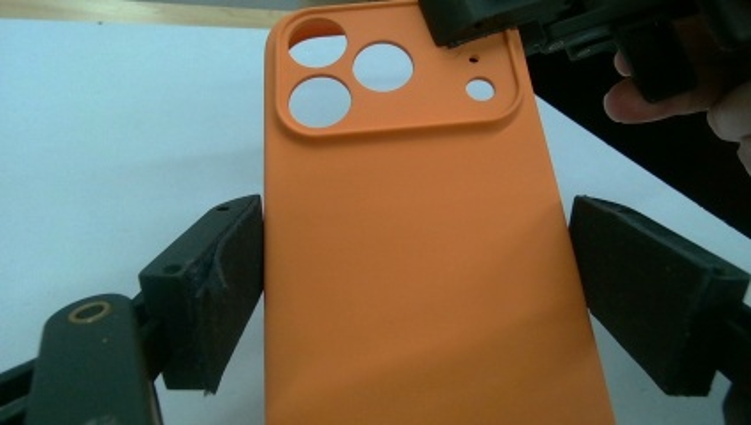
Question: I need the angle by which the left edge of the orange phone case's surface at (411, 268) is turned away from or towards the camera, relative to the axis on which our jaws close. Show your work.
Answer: Normal (right, down, forward): [0.00, -0.32, -0.95]
Line between the fingertips: [1.00, 0.01, 0.00]
Result: 0 degrees

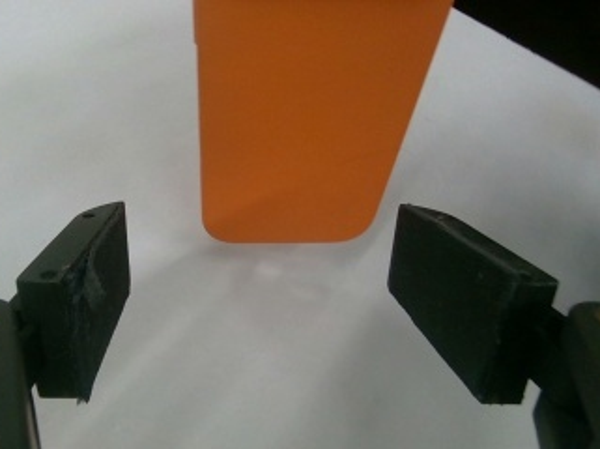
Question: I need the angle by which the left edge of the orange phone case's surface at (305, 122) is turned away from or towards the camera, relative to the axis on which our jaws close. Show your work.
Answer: Normal (right, down, forward): [0.11, 0.69, -0.72]
Line between the fingertips: [0.98, 0.00, 0.20]
Result: 2 degrees away

